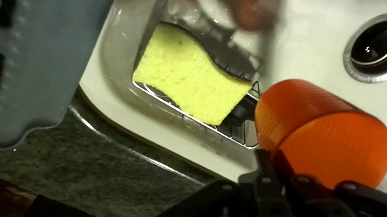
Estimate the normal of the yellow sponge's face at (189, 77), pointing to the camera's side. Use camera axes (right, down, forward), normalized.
x=-0.10, y=0.56, z=-0.83
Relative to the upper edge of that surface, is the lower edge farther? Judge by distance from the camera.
yep
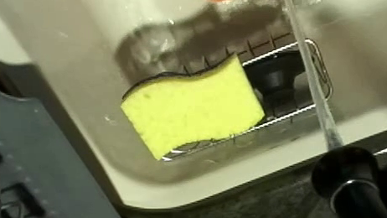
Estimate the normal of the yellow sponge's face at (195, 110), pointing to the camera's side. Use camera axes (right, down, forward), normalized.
x=0.03, y=0.50, z=-0.87
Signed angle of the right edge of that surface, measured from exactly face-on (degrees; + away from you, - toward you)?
2
